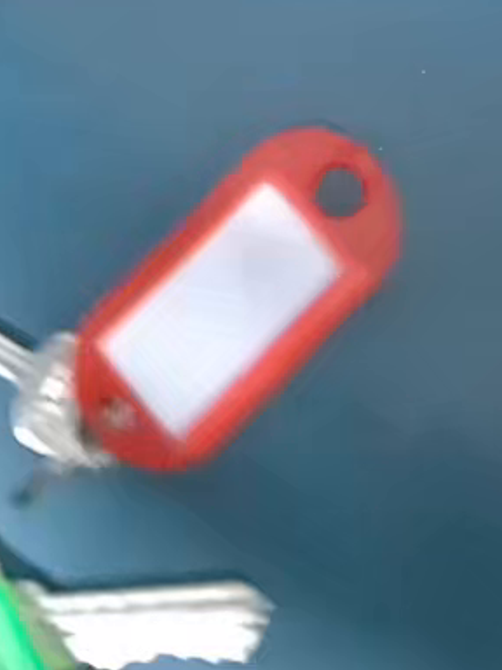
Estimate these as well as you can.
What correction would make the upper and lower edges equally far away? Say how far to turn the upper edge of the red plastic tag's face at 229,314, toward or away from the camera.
turn it away from the camera by 4 degrees

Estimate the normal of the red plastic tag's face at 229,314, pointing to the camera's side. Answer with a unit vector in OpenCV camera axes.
x=0.05, y=0.08, z=-1.00

